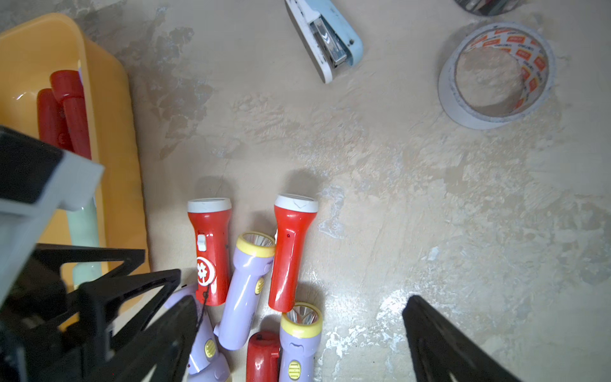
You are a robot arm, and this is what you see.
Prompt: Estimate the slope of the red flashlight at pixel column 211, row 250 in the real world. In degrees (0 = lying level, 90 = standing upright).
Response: 11°

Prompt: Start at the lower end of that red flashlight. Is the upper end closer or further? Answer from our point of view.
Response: closer

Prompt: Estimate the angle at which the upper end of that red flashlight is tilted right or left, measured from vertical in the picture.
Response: left by 4°

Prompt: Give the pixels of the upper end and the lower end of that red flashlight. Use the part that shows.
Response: column 208, row 198 and column 215, row 306

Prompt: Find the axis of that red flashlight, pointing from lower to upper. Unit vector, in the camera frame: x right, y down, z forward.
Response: (0.01, -0.98, -0.17)

